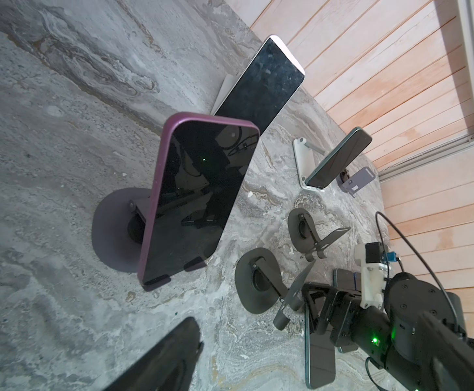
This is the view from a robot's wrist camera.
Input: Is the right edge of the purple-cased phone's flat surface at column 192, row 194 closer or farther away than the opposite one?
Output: farther away
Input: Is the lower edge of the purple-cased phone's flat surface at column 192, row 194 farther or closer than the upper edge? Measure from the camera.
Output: farther
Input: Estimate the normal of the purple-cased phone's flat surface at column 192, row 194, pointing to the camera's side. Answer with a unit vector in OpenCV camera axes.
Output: (0.59, 0.61, -0.52)
